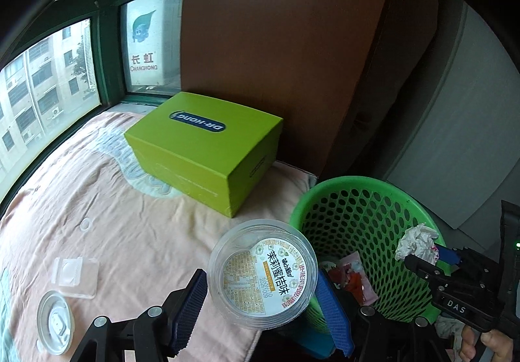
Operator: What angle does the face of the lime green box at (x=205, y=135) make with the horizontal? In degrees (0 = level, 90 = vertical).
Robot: 6 degrees
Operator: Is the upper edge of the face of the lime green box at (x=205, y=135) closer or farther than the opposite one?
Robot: farther
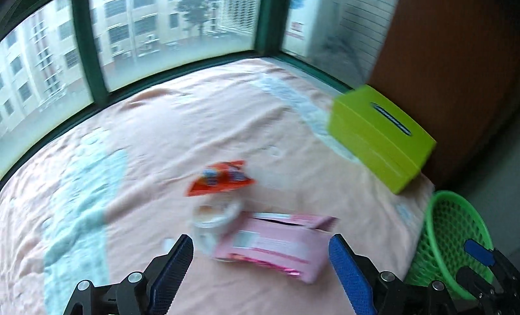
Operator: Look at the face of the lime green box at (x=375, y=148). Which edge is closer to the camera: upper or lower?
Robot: upper
